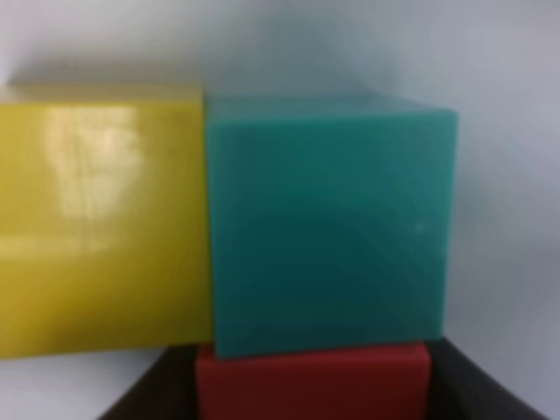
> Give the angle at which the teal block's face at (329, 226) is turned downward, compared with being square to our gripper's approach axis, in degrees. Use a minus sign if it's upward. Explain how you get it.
Normal (right, down, forward): x=0.14, y=0.27, z=-0.95
Fingers: x=-0.01, y=-0.38, z=0.93
Result: -6
